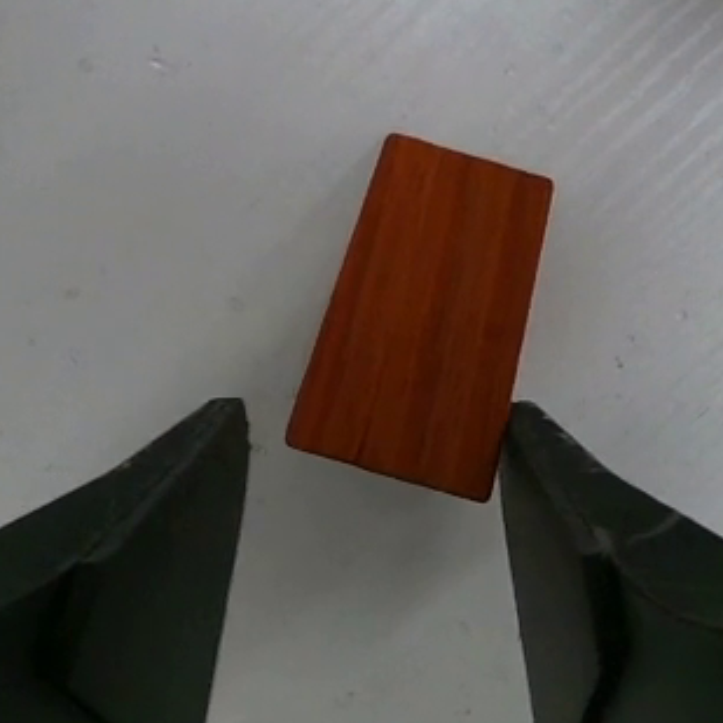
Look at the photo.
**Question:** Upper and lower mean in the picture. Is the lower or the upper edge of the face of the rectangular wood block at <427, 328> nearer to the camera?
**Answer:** the lower edge

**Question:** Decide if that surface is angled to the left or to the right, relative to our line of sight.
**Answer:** to the right

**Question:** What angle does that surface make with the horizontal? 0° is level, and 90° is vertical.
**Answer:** 31 degrees

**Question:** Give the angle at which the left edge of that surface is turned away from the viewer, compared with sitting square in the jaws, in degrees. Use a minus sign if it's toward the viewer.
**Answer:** -10

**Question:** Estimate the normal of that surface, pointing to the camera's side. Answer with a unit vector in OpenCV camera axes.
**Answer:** [0.12, -0.20, -0.97]

